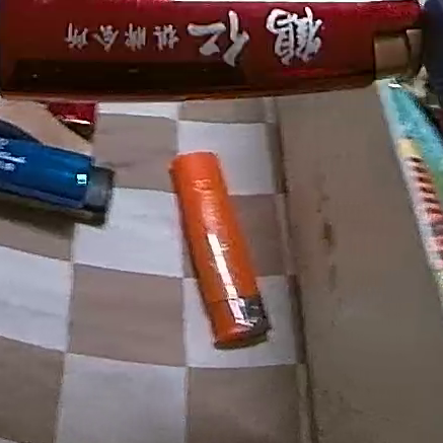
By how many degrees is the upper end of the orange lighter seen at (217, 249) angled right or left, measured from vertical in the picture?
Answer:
16 degrees left.
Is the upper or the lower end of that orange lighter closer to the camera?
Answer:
Lower.
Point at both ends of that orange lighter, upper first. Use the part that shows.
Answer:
(190, 152) and (247, 344)
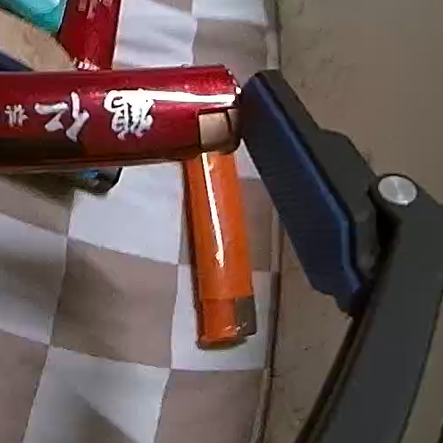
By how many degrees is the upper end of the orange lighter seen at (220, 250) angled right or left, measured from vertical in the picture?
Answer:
4 degrees left.
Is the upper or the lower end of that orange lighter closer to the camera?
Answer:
Lower.
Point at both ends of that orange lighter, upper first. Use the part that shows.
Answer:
(211, 153) and (225, 345)
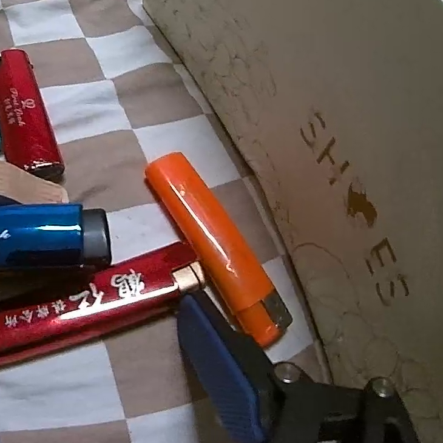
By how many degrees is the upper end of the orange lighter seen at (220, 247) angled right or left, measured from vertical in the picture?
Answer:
32 degrees left.
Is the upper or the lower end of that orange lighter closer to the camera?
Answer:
Lower.
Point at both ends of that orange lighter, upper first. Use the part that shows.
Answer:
(158, 157) and (274, 341)
